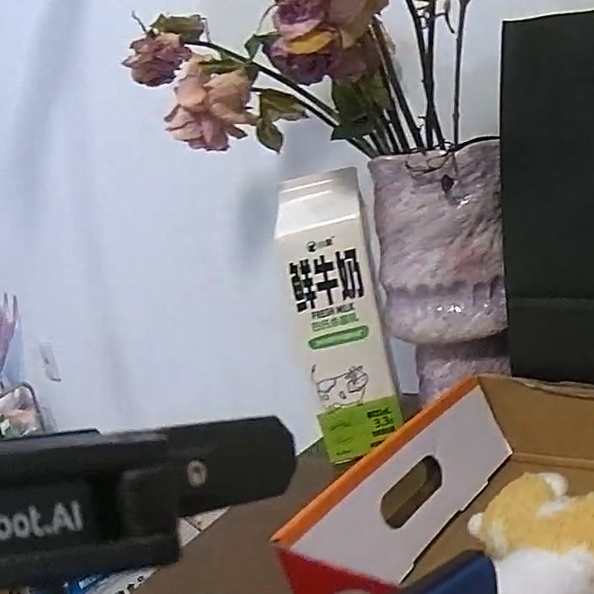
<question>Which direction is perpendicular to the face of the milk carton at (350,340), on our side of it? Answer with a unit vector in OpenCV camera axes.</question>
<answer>[-0.15, 0.21, -0.97]</answer>
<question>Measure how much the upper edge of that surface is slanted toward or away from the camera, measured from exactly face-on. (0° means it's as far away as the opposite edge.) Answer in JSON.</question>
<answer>{"direction": "toward", "degrees": 16}</answer>
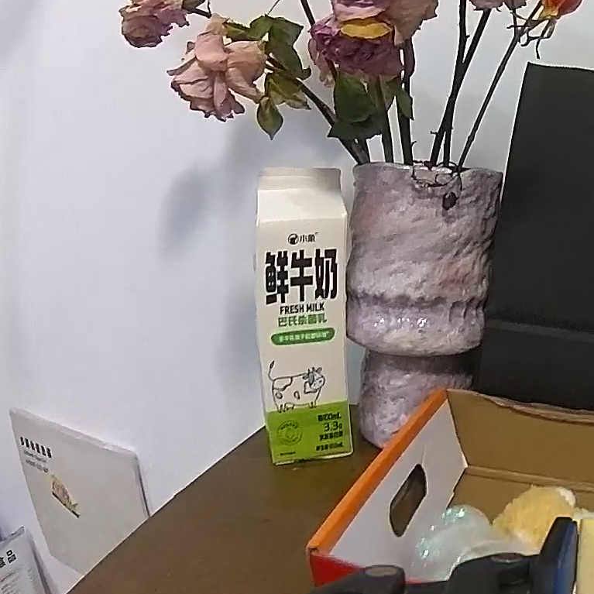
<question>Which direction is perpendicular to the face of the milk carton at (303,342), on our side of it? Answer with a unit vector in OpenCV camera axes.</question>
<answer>[0.09, 0.19, -0.98]</answer>
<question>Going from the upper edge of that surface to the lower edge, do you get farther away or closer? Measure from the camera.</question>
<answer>Farther away</answer>
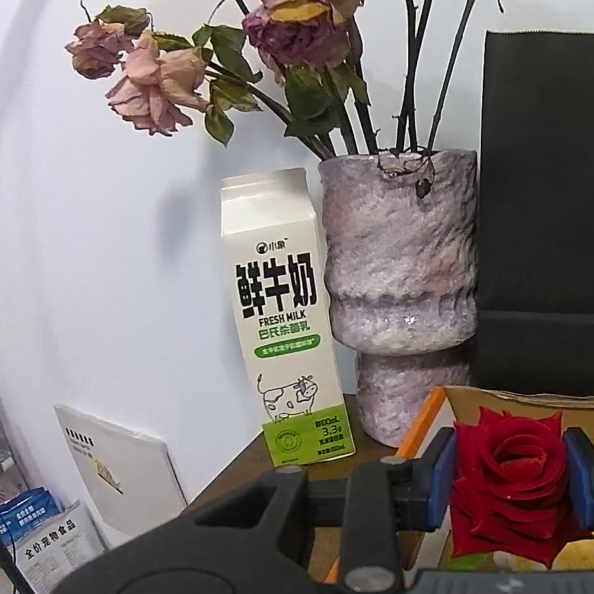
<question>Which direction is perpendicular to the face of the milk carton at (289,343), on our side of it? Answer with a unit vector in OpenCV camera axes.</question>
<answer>[0.09, 0.22, -0.97]</answer>
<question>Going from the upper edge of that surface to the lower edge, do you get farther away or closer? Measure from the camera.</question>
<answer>Farther away</answer>
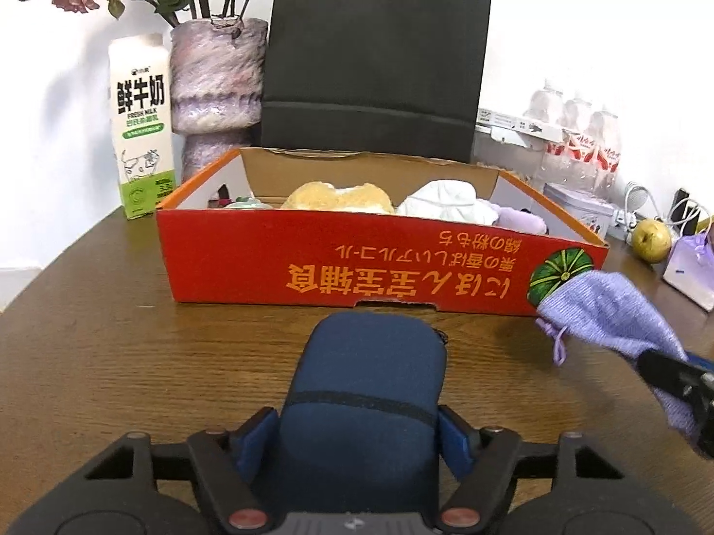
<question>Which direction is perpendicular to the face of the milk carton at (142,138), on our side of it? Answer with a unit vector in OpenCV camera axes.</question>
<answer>[0.64, 0.40, -0.66]</answer>
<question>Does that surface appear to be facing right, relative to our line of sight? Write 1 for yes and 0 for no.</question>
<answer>1</answer>
